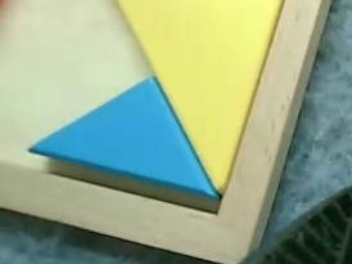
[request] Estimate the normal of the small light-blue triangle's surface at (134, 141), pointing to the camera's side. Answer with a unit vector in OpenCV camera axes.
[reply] [-0.39, -0.12, -0.91]
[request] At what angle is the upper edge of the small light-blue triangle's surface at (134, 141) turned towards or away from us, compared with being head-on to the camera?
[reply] away by 7°
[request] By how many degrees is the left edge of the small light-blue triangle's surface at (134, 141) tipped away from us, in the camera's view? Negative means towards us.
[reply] 26
